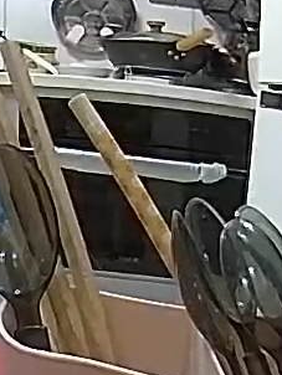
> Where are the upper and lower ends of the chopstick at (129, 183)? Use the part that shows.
(75, 95) and (179, 272)
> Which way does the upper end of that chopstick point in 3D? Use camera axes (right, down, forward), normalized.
x=-0.47, y=-0.85, z=0.24
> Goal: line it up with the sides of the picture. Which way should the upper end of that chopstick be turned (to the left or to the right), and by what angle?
turn it 31 degrees to the right
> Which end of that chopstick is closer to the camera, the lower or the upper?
the lower end
